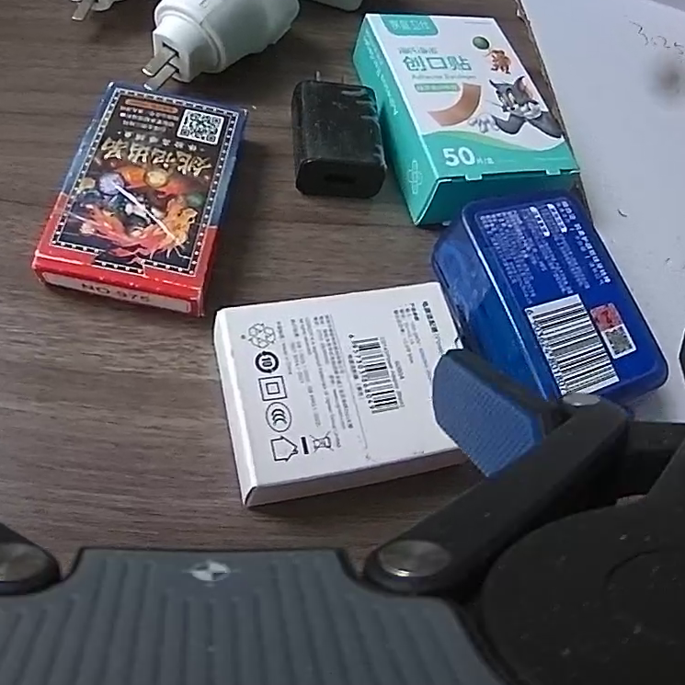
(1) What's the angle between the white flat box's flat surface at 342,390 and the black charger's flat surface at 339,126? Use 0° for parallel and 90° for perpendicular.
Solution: 2 degrees
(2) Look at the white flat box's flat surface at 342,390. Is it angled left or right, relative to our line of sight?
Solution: Right
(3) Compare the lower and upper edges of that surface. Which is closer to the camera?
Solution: Lower
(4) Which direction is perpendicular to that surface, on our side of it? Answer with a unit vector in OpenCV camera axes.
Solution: (0.22, -0.44, -0.87)
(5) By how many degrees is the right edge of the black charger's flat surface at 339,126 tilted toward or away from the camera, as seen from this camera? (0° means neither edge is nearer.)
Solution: Away by 15 degrees
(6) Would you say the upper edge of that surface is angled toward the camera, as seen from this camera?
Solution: No
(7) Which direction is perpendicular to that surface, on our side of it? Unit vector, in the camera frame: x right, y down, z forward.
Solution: (0.21, -0.41, -0.89)
